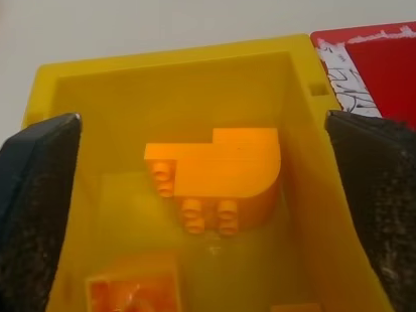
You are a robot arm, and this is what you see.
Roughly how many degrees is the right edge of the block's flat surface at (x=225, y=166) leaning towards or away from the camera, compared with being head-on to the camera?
5° towards the camera
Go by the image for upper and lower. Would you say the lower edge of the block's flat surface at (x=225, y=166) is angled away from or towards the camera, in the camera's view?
Towards the camera
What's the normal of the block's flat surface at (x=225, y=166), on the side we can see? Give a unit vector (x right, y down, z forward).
[-0.10, -0.53, -0.84]
